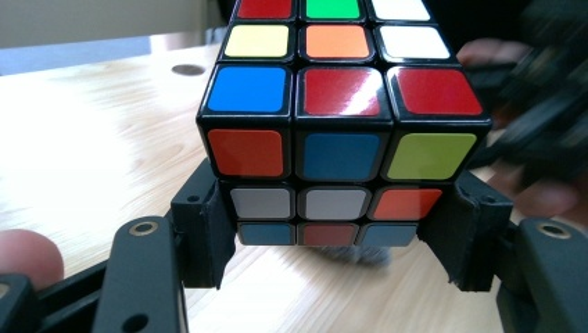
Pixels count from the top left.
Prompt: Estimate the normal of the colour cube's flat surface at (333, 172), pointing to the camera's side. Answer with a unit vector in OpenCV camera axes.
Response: (-0.03, 0.76, -0.65)

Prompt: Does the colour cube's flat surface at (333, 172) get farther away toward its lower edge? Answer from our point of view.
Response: Yep

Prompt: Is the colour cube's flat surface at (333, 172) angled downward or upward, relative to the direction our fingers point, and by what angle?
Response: 31° down

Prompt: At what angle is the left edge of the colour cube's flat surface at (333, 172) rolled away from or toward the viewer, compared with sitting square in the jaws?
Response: 1° away

